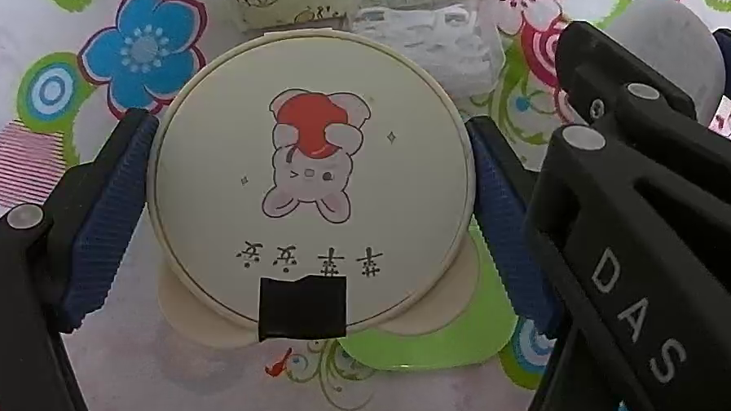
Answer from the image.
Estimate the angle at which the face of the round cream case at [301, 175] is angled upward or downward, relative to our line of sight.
Up by 14°

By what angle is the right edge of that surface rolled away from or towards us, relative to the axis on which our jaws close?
Towards by 3°

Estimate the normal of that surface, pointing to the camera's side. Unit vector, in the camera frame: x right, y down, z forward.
[0.07, -0.19, -0.98]

